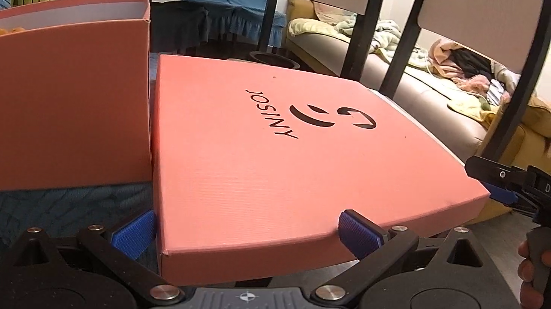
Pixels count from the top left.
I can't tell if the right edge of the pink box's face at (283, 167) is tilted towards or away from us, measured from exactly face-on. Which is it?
away
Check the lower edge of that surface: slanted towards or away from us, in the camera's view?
towards
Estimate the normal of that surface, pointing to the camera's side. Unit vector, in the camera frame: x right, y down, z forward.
(0.24, -0.83, -0.51)
